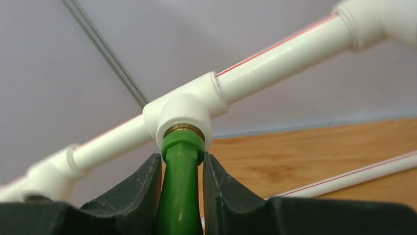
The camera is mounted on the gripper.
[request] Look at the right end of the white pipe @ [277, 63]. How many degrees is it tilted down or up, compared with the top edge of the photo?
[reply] 27° up
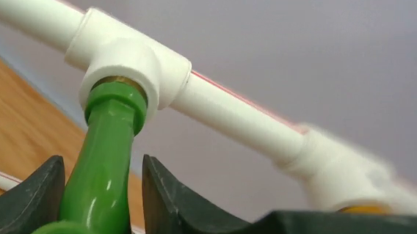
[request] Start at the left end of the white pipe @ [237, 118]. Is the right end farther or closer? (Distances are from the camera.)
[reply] farther
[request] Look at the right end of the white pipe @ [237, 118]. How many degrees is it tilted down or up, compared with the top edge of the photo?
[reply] 30° down
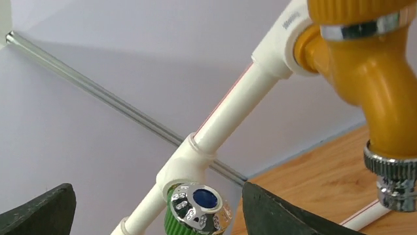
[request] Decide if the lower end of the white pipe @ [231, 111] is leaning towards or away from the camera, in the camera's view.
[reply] away from the camera
